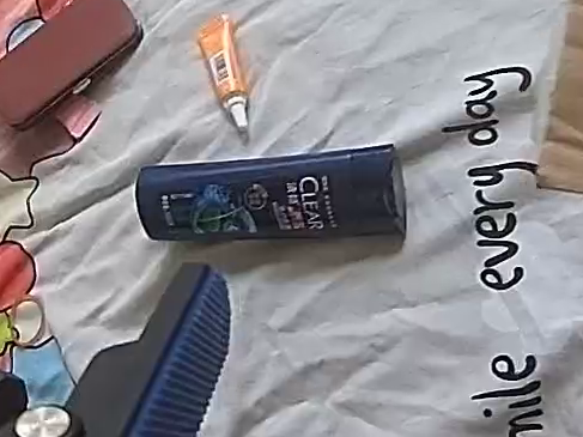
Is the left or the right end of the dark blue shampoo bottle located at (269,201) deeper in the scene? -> Left.
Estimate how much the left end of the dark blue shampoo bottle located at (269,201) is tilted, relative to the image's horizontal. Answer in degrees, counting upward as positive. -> -2
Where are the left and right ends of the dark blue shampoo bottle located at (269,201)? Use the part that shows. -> (135,205) and (404,195)
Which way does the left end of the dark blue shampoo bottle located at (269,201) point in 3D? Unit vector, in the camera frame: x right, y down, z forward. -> x=-0.95, y=0.04, z=0.32
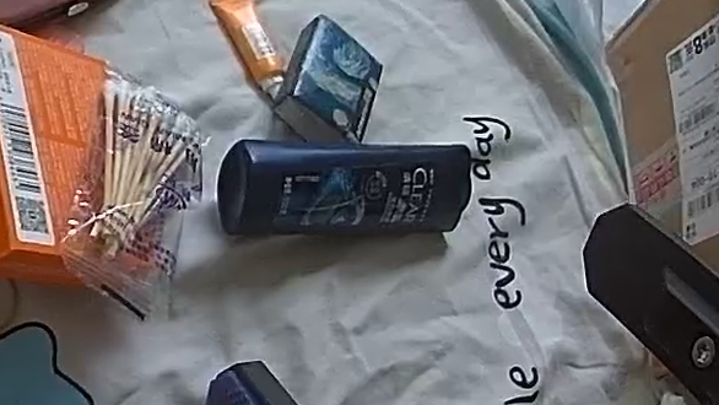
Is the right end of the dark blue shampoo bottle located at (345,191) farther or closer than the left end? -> Farther.
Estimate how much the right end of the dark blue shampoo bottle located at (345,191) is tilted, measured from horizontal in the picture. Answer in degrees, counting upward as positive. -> -1
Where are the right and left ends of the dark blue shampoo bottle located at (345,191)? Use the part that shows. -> (474,193) and (215,188)
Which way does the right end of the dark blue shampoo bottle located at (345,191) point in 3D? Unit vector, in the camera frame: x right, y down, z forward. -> x=0.83, y=0.02, z=0.56
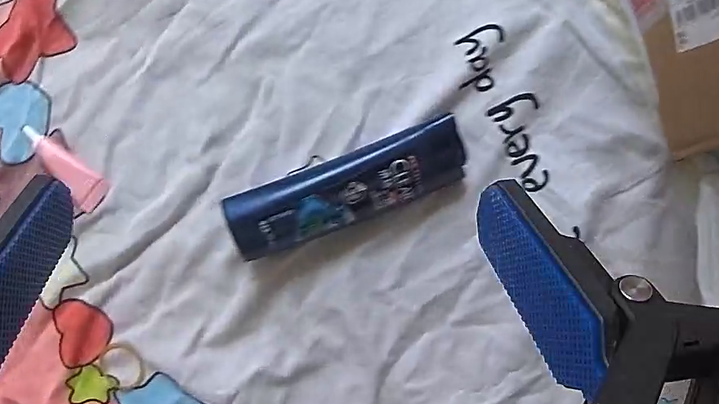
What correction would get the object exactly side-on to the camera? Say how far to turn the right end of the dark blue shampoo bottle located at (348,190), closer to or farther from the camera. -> Turn it 7 deg closer to the camera.
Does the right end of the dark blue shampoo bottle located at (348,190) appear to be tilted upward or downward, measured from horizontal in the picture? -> Up.
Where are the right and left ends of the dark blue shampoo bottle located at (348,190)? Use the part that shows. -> (463,142) and (230,233)
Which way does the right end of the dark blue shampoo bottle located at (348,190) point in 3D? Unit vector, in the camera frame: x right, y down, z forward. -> x=0.92, y=-0.36, z=0.12
